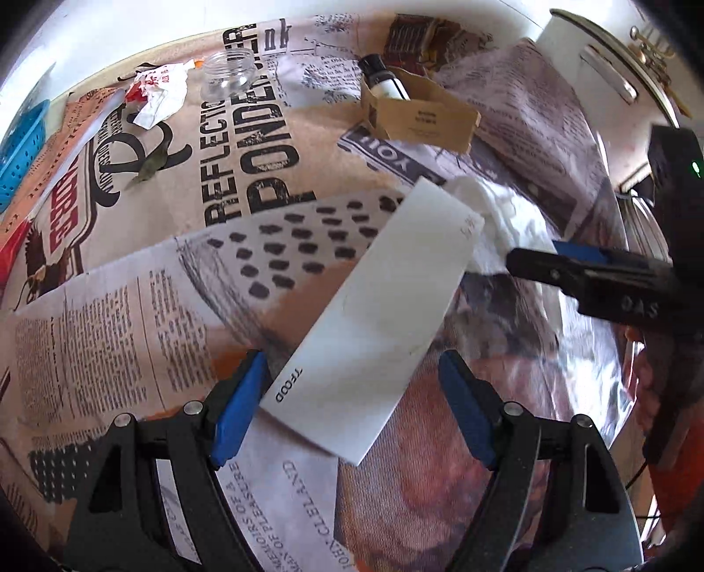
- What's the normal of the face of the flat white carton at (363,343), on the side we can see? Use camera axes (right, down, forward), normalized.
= [0.09, -0.38, -0.92]
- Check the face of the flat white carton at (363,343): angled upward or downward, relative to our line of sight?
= Up.
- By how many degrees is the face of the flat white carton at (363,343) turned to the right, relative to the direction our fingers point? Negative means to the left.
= 6
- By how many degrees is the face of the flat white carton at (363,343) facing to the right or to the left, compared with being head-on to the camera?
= Right by 8 deg.
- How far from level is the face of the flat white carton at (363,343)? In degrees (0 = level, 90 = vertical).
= 6 deg.
